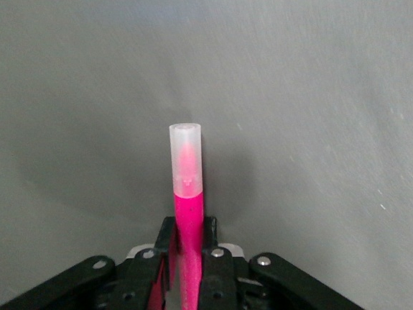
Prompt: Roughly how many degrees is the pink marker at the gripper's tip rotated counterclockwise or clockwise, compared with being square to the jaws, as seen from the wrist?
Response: 0 degrees

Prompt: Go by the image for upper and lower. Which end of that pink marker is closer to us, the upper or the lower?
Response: the upper end

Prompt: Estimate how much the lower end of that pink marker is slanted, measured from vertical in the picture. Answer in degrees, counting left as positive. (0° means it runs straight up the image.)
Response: -2

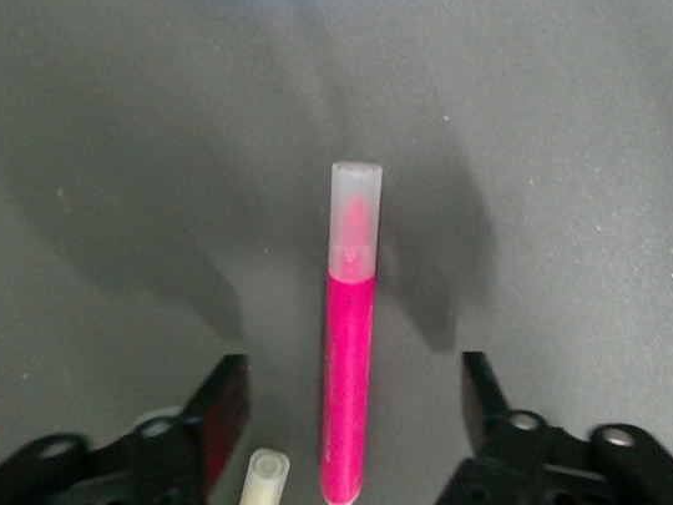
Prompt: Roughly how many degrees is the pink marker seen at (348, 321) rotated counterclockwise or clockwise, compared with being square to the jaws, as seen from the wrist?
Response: 5 degrees clockwise

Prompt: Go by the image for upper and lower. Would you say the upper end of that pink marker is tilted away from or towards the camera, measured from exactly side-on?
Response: towards the camera

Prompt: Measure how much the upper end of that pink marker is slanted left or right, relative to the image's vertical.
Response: 3 degrees right

